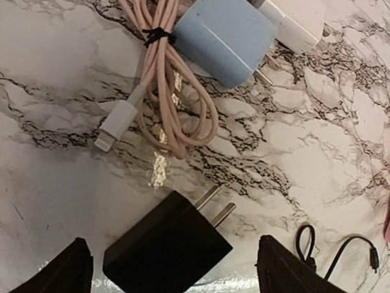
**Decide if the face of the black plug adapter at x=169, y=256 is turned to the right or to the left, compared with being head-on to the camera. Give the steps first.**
Normal (right, down, forward): x=0.28, y=-0.06, z=-0.96
Result: Right

